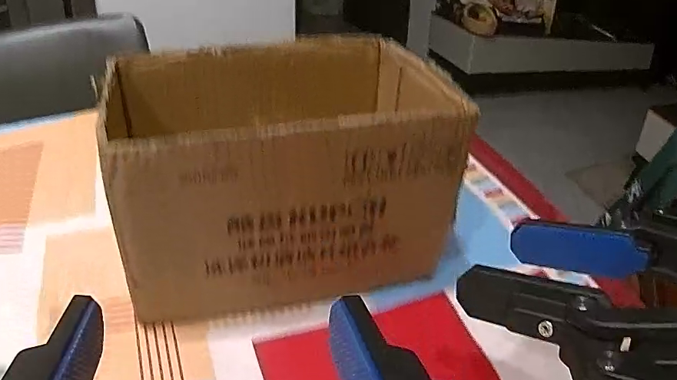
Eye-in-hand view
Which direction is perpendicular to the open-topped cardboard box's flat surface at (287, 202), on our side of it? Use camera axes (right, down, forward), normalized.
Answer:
x=0.33, y=0.59, z=-0.74
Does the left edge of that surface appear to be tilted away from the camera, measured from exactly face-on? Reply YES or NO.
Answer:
NO
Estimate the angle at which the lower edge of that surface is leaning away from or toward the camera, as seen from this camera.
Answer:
away by 39 degrees
